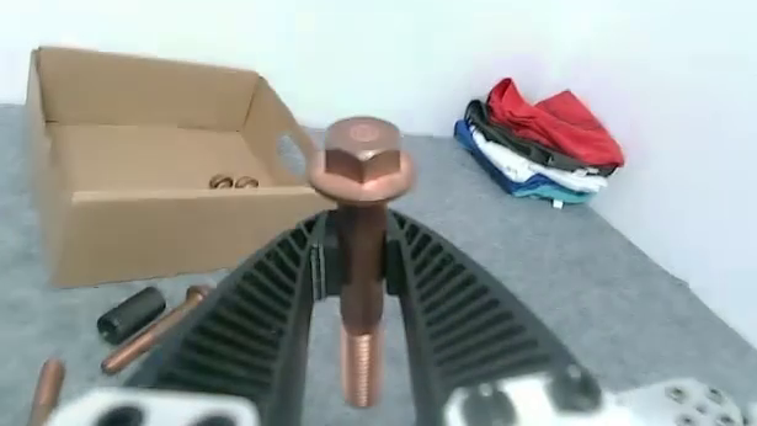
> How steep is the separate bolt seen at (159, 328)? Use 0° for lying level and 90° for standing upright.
6 deg
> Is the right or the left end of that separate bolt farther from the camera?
right
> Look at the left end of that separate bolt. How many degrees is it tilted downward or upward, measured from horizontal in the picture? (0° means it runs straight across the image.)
40 deg down
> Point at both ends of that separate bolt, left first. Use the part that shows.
(104, 373) and (209, 286)
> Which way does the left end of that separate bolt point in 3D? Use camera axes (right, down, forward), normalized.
[-0.43, 0.45, -0.78]
